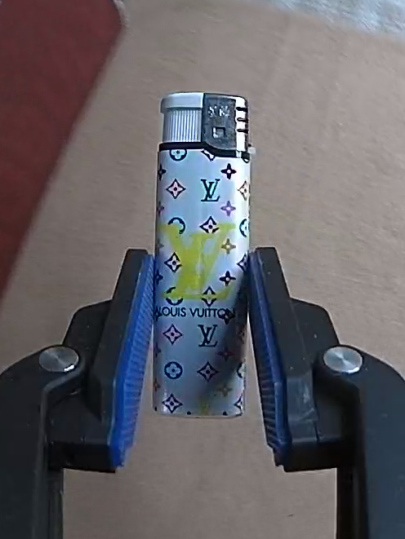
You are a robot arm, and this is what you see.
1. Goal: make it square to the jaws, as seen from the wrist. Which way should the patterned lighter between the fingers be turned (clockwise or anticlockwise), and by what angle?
Turn it 3 degrees anticlockwise
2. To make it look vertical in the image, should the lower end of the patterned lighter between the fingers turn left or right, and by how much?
Turn it 3 degrees right
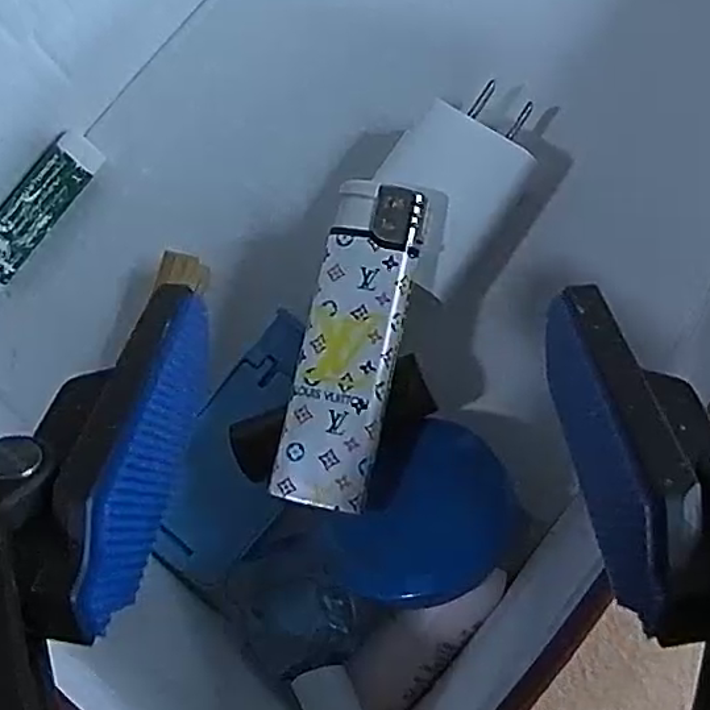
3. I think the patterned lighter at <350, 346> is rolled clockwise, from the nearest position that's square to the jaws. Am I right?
Yes
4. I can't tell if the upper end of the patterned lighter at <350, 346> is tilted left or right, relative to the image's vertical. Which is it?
Right
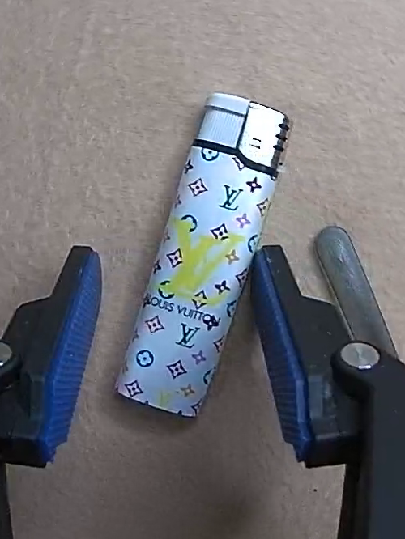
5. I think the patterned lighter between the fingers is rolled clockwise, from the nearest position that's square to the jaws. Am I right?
Yes
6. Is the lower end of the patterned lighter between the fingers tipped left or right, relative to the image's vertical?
Left
